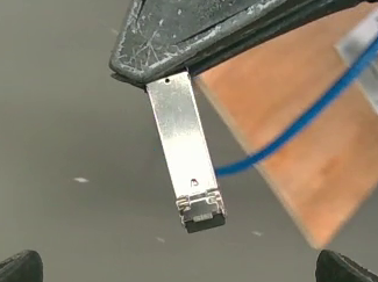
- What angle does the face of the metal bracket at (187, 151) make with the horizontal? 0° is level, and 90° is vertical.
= 33 degrees
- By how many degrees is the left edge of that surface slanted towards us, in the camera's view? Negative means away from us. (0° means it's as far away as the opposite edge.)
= -6
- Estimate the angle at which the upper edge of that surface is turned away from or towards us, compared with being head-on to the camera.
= 0 degrees
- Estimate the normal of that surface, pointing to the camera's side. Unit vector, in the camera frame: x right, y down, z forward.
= x=-0.10, y=-0.02, z=-0.99
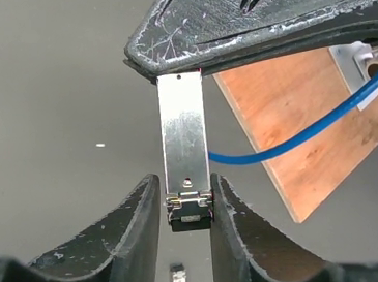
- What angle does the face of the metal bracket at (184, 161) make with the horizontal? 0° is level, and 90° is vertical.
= 26 degrees
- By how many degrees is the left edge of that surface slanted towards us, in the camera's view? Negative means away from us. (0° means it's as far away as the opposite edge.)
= 1
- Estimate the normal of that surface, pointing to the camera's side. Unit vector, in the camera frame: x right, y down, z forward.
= x=0.02, y=-0.01, z=-1.00
